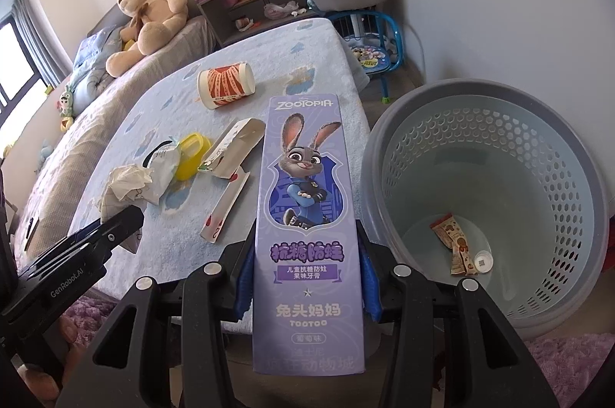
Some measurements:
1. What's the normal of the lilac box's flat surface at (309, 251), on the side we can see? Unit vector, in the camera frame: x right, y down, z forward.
[-0.04, -0.41, -0.91]
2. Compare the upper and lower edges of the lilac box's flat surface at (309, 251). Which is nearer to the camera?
Lower.
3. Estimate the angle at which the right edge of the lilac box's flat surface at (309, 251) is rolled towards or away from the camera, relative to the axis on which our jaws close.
Towards by 2 degrees.
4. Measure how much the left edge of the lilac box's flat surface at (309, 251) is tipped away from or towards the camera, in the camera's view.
Away by 2 degrees.
